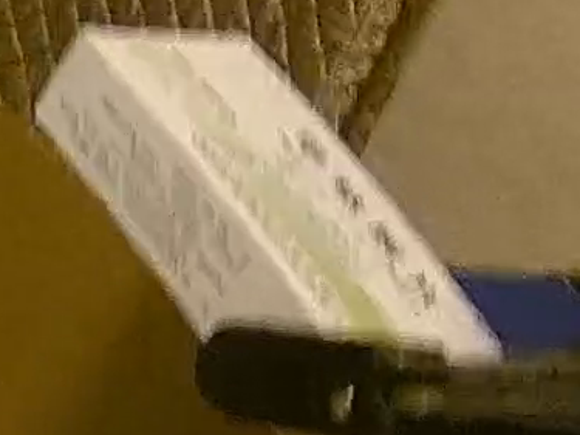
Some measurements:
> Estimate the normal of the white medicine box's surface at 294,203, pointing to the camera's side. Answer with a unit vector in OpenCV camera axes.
x=0.60, y=-0.67, z=-0.43
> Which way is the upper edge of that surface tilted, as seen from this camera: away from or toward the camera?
away from the camera
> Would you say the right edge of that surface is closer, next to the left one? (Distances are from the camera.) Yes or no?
no
